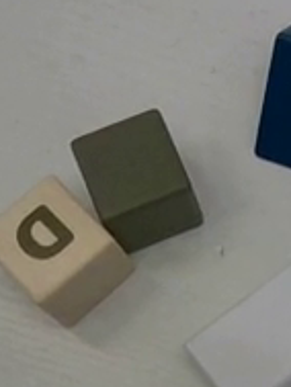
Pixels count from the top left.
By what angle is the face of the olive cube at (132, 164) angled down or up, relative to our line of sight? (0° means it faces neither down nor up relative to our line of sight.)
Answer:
26° up
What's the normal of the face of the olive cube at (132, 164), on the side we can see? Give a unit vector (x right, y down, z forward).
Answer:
[-0.21, -0.40, -0.89]
